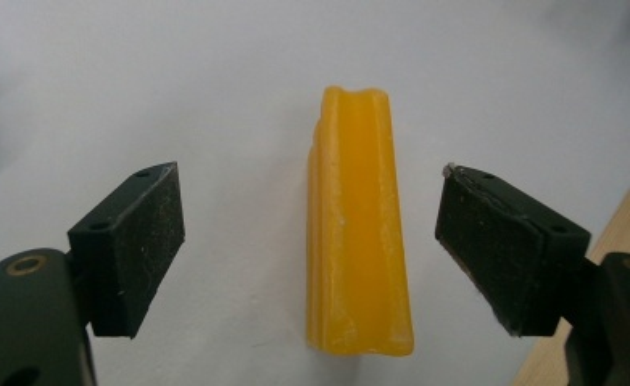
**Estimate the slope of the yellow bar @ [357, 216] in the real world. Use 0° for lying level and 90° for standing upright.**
1 degree

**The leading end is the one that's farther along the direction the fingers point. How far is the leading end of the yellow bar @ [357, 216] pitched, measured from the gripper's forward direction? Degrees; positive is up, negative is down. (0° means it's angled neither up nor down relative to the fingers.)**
51

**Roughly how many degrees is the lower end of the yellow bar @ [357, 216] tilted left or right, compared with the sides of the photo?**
1 degree right

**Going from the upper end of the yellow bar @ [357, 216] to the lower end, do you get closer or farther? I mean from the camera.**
closer

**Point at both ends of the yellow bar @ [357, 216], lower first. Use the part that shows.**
[359, 354] and [354, 85]

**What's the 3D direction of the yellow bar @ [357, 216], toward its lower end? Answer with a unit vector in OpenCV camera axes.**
(-0.03, 0.93, -0.36)

